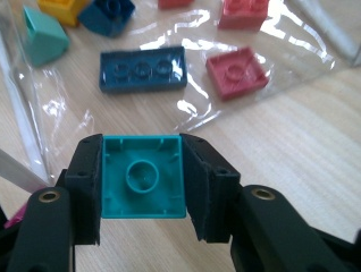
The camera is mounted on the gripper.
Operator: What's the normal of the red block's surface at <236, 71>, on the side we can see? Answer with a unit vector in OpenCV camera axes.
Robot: [0.04, -0.23, -0.97]
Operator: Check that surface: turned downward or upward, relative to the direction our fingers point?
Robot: Upward.
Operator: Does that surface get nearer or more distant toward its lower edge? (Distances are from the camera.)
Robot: Nearer.
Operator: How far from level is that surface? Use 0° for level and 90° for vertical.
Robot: 6°.
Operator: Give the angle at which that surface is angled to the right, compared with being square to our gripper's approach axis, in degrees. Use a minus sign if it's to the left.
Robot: -14
